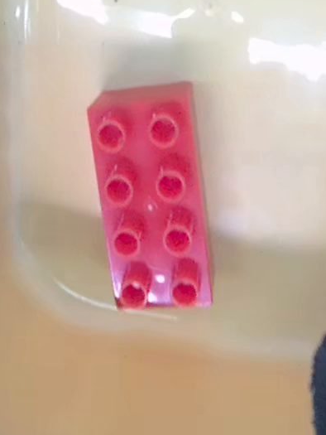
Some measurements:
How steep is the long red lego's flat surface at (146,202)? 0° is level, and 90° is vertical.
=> 1°
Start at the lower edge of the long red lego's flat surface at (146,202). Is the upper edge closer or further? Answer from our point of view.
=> closer
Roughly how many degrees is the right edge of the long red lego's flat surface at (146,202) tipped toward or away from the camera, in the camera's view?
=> toward by 6°
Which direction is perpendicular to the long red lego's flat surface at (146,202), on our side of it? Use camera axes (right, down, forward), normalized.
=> (-0.08, 0.41, -0.91)
